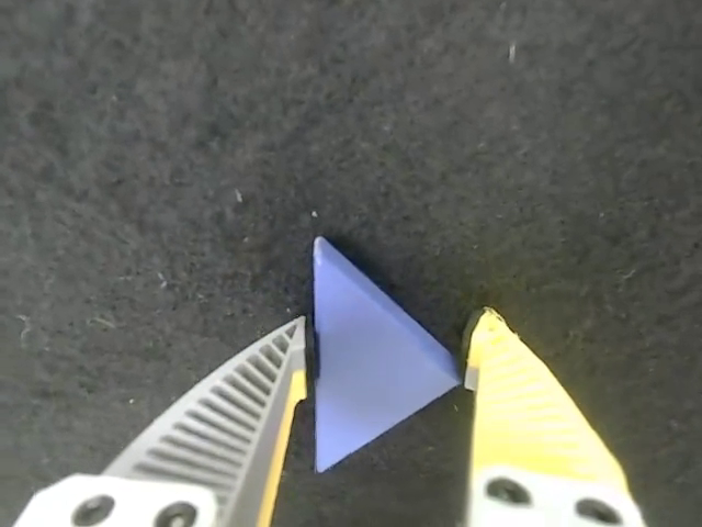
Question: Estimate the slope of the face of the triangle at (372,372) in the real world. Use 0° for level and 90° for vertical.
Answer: 5 degrees

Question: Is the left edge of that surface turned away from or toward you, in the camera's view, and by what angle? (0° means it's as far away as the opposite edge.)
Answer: 5 degrees away

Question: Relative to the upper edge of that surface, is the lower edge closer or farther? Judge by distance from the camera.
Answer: farther

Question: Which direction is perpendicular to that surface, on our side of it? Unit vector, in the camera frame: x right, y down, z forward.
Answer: (-0.10, 0.41, -0.91)

